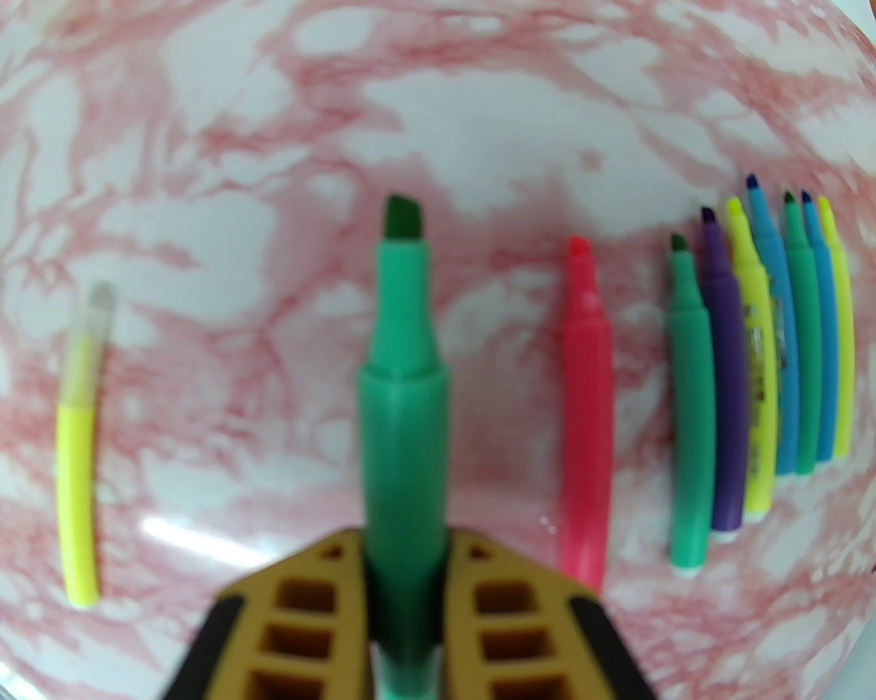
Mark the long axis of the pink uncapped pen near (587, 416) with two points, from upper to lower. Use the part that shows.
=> (577, 235) and (577, 593)
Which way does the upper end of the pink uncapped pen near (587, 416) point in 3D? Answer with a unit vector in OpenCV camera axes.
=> x=-0.04, y=-1.00, z=0.01
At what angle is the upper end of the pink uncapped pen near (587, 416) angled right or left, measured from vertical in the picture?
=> 0°
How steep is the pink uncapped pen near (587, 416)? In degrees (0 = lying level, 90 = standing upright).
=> 2°
